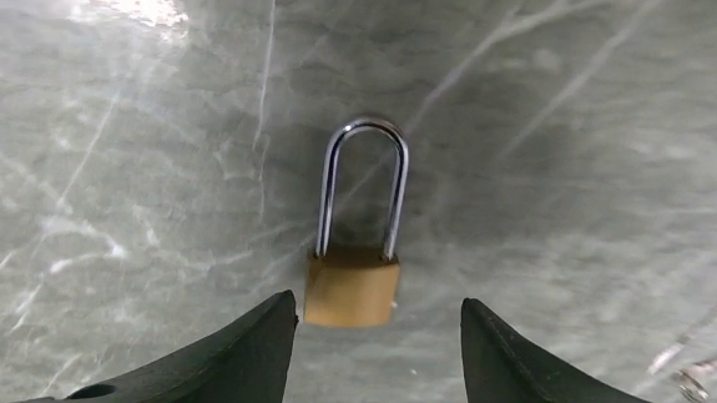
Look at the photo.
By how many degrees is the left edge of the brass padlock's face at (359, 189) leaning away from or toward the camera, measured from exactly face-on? 7 deg toward
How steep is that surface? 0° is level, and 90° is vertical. 0 deg
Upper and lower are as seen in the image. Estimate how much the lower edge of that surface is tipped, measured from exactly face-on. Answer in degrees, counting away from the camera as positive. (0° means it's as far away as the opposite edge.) 32
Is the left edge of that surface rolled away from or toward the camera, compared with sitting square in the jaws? toward
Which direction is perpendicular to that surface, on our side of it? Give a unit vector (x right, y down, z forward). (0.10, 0.55, -0.83)
